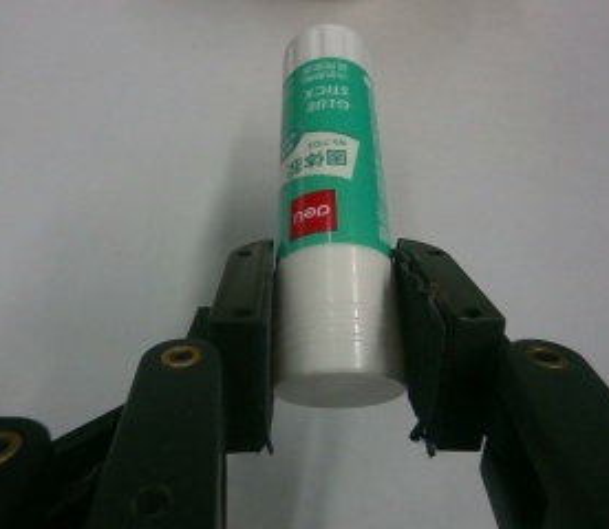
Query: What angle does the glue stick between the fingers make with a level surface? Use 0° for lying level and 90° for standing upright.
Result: 0 degrees
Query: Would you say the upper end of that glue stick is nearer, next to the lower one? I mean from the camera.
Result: no
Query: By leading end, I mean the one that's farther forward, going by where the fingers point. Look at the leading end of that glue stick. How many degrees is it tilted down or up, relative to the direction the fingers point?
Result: 44 degrees up
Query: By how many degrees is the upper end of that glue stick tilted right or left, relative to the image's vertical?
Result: 1 degree left
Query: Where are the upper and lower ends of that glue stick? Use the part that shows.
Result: (325, 25) and (335, 406)
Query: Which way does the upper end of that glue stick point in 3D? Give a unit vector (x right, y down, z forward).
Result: x=0.01, y=-0.88, z=0.48
